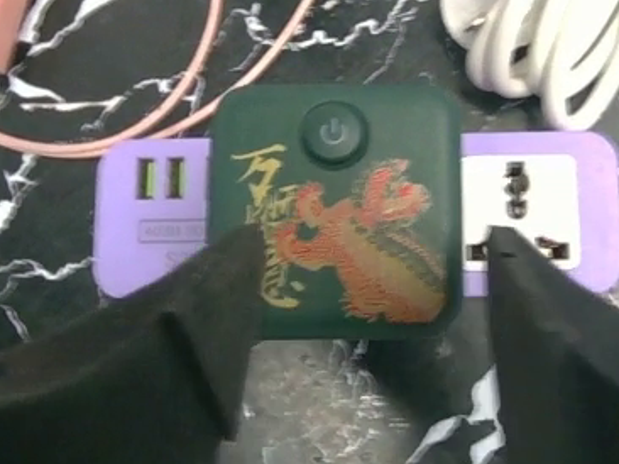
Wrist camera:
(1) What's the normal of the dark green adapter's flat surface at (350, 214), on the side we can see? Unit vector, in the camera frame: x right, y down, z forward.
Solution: x=-0.12, y=-0.10, z=-0.99
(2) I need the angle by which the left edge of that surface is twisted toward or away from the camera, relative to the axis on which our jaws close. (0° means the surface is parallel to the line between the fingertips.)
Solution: 0°.
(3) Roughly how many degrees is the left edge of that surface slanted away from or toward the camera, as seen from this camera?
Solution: 4° away.
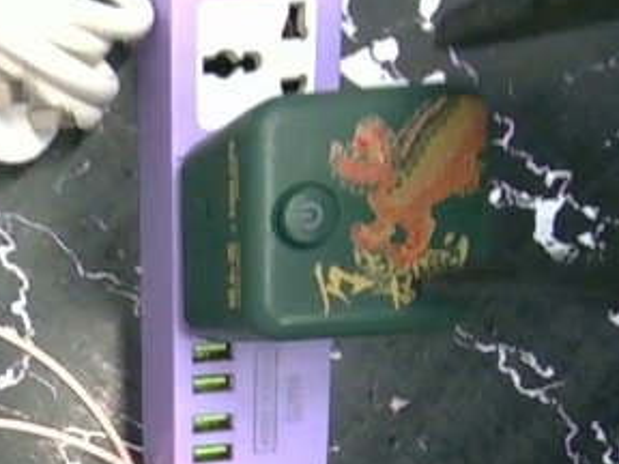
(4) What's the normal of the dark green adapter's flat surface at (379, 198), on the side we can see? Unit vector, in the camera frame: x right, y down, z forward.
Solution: x=0.38, y=-0.08, z=-0.92
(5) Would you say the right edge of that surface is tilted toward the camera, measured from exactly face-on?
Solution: No.
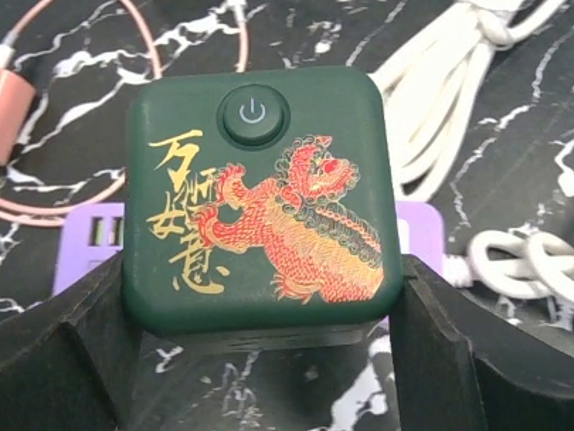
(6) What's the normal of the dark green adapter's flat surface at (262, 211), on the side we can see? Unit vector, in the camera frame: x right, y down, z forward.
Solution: x=-0.03, y=-0.28, z=-0.96
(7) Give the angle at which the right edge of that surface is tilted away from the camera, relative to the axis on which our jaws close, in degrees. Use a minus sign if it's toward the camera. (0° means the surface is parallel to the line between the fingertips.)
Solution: -1
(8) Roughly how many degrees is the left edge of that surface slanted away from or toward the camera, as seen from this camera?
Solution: 4° away.
